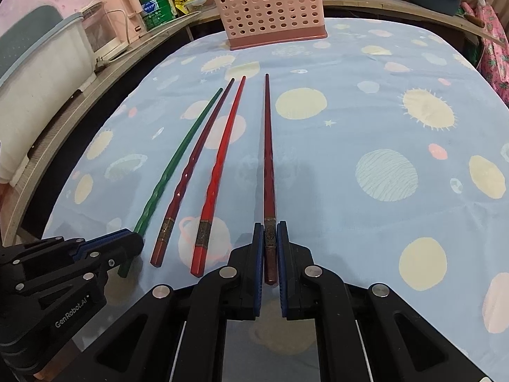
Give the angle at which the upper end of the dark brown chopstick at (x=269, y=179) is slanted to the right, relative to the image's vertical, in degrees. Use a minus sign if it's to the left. -1
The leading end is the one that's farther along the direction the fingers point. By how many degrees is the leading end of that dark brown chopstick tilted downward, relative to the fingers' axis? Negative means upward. -35
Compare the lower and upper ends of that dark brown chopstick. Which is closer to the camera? Lower
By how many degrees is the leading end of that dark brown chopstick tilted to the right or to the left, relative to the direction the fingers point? Left by 2°
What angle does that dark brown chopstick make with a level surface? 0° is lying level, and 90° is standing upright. 4°
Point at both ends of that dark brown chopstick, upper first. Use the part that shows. (x=266, y=74) and (x=271, y=285)
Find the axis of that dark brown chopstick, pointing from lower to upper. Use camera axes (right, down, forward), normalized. (0.02, -0.81, 0.59)
